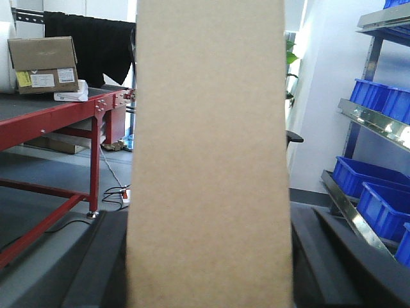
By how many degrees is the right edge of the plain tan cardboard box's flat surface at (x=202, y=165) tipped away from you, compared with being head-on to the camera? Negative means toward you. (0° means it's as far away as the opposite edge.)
1
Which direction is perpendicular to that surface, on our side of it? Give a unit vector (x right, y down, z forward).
(0.02, -0.11, -0.99)
